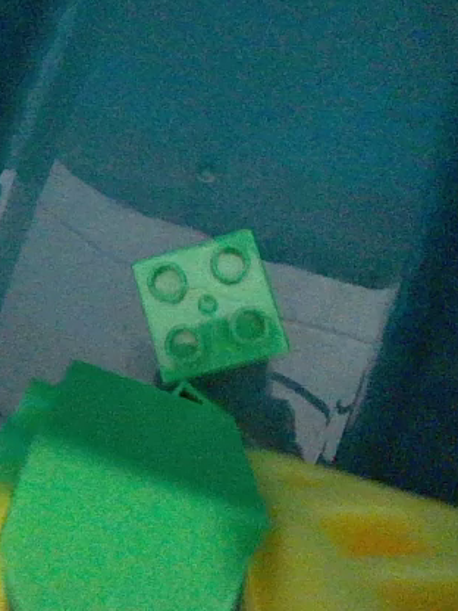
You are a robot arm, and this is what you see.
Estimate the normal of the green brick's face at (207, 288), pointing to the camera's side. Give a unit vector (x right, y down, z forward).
[0.00, -0.08, -1.00]
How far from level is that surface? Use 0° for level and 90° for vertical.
1°
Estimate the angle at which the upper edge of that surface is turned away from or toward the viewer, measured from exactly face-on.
away from the viewer by 6°
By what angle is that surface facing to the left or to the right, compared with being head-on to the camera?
to the left by 2°
